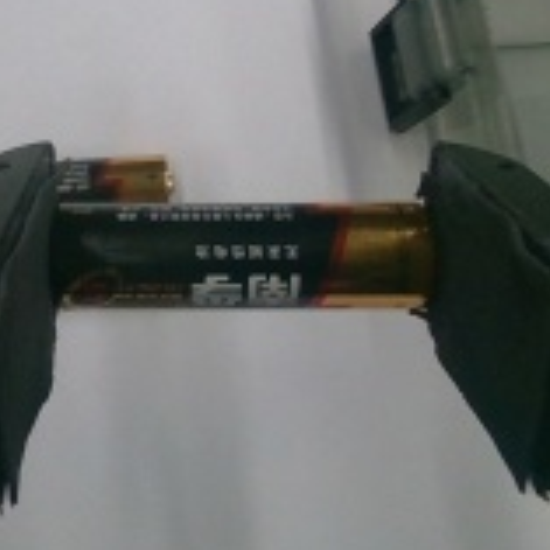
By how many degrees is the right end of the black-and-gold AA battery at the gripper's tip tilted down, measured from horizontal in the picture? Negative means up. -1
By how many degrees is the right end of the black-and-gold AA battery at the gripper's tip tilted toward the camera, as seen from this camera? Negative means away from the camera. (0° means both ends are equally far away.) -4
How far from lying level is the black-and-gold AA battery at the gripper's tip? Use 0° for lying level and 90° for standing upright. 4°
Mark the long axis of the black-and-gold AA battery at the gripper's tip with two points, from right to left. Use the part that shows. (431, 255) and (53, 260)
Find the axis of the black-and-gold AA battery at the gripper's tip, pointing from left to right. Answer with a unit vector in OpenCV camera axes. (0.99, -0.02, 0.11)
